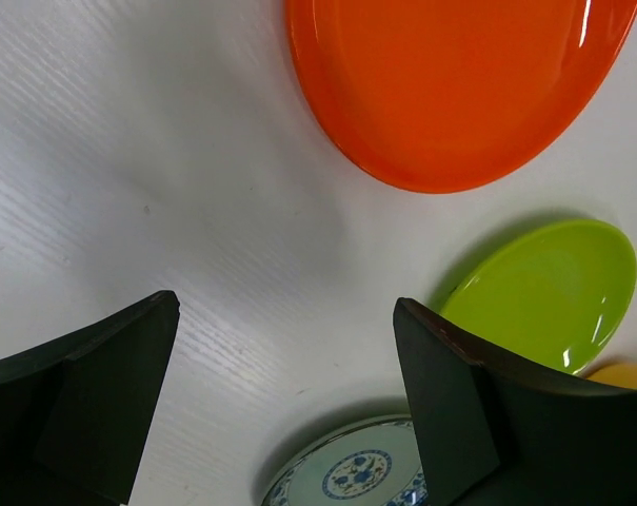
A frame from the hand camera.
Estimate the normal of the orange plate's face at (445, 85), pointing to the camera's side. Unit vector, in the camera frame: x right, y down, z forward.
x=0.31, y=0.42, z=-0.85
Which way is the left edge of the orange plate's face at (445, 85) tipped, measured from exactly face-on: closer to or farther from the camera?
Closer.
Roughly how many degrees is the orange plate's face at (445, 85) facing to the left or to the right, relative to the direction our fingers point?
18 degrees right.
